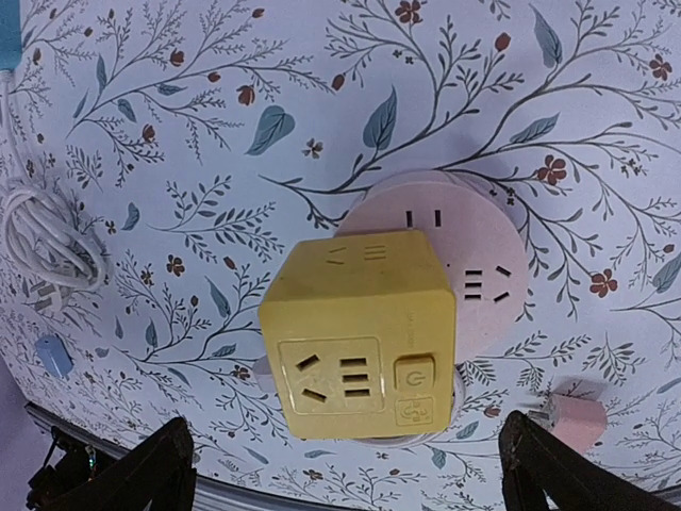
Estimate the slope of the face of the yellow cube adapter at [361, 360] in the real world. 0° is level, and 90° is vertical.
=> 10°
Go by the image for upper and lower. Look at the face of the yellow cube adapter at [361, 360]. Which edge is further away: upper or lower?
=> lower
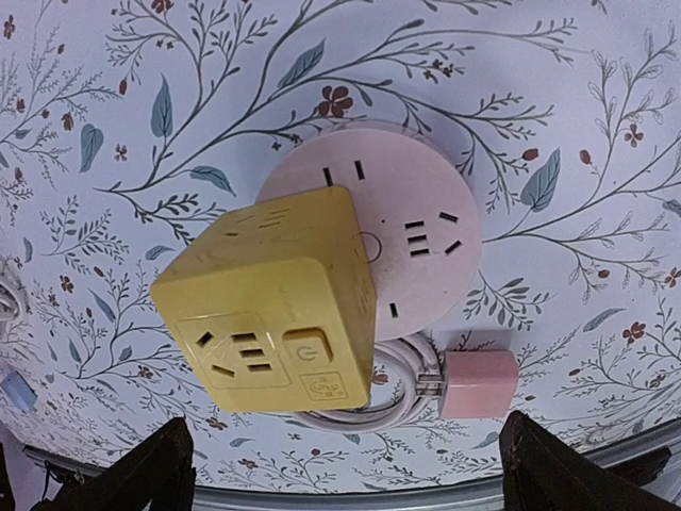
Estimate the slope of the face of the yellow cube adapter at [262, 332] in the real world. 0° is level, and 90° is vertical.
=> 1°
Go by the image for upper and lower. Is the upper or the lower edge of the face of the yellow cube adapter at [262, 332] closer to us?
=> upper
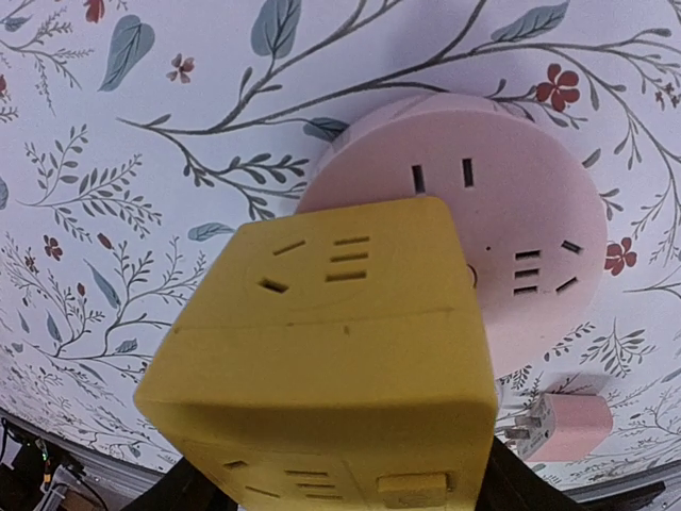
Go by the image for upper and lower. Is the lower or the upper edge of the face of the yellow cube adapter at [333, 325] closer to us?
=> lower
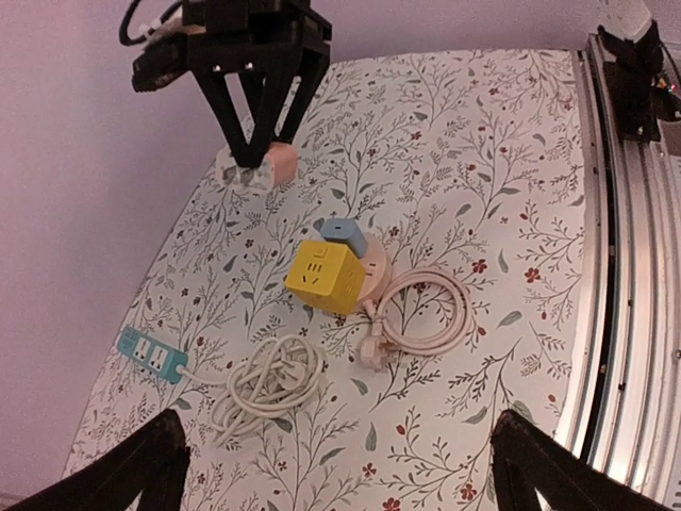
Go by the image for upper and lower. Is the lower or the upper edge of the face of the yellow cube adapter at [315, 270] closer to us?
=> lower
